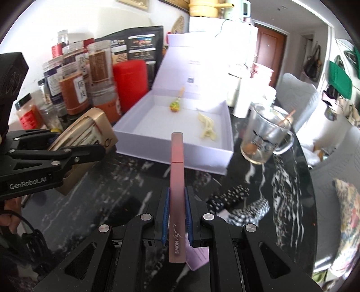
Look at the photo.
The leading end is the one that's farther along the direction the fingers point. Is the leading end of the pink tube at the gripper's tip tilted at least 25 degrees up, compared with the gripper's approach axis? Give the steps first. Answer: Ends: upper (177, 132); lower (177, 262)
Axis, lower to upper (right, down, forward): (-0.01, -0.78, 0.62)
Fingers: (-0.02, -0.20, 0.98)
Result: Yes
